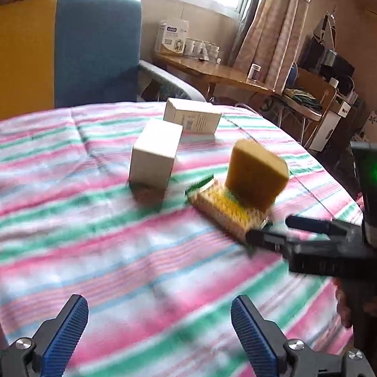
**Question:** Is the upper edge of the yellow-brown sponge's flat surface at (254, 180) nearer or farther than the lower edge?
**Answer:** Nearer

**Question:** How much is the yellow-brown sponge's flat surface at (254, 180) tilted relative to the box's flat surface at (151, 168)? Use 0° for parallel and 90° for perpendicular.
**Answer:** 18 degrees

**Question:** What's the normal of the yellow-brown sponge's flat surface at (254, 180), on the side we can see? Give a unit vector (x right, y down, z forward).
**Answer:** [-0.35, 0.48, -0.80]

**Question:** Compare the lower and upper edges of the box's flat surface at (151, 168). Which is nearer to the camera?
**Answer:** Upper

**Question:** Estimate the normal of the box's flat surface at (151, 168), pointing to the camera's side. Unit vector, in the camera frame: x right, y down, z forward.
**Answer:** [-0.05, 0.58, -0.81]

